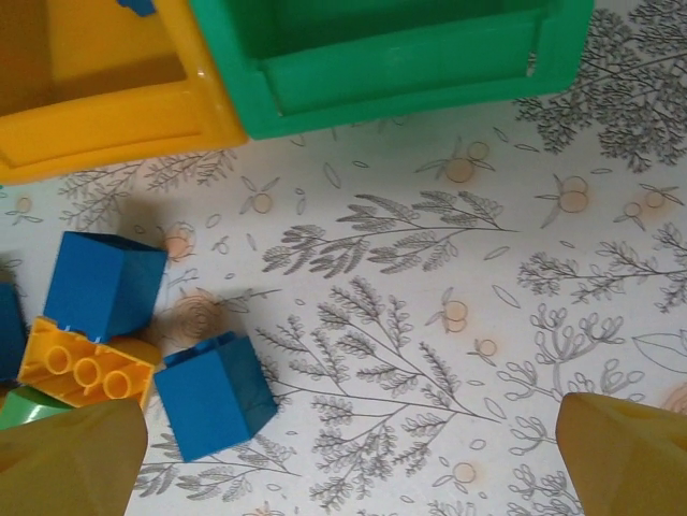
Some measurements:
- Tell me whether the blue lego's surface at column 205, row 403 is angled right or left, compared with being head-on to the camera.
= Left
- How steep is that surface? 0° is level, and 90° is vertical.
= 0°
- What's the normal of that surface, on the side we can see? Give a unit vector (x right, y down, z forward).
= [-0.17, -0.01, -0.98]
